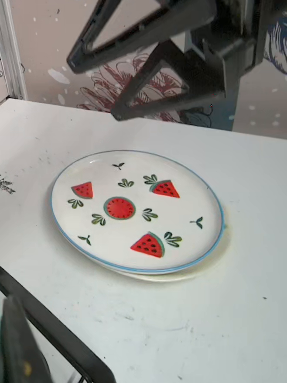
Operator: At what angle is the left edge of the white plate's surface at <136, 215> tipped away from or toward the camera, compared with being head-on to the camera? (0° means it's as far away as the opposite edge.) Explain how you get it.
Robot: Normal (right, down, forward): (0.08, -0.73, -0.67)
Result: 6° toward
